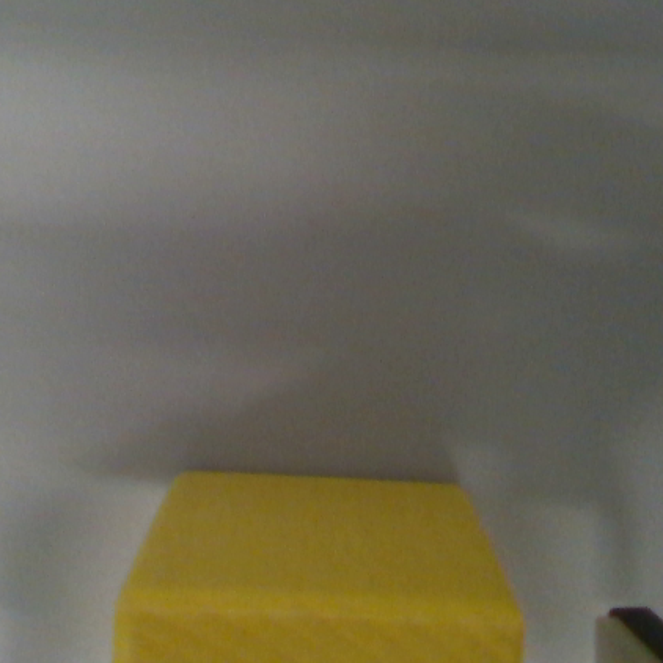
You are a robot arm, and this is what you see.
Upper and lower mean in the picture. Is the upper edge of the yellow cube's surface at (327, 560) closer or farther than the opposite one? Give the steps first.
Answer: Normal (right, down, forward): x=0.05, y=-0.98, z=-0.18
Result: Farther
